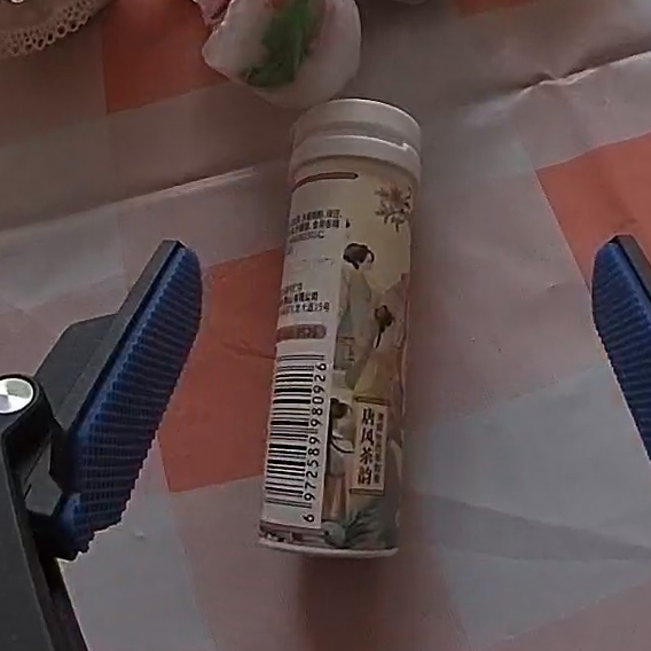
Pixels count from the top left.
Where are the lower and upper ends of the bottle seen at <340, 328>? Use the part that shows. <323, 555> and <360, 99>
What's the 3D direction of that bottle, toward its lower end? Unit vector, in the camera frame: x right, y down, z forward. (-0.09, 0.97, -0.23)
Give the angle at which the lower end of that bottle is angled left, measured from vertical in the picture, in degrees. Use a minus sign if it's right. 5
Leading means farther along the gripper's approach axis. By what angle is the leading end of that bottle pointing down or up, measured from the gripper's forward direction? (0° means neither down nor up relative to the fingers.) 41 degrees up
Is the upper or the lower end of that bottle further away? the upper end
